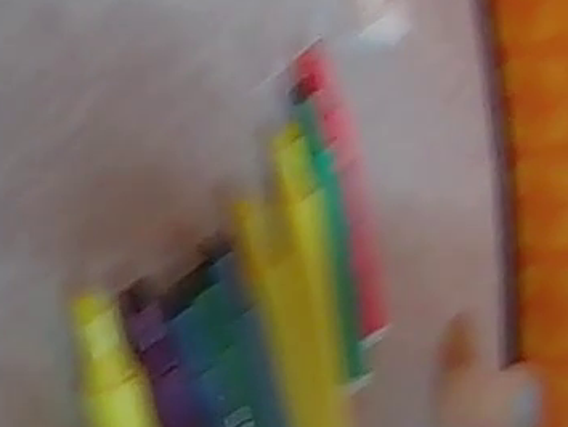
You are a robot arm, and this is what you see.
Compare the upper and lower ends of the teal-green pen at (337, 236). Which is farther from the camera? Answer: The lower end
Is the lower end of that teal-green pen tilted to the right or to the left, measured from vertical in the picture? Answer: To the right
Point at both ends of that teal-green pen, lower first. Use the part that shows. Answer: (359, 382) and (306, 91)
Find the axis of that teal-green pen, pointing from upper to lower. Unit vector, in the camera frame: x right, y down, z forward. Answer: x=0.19, y=0.97, z=0.11
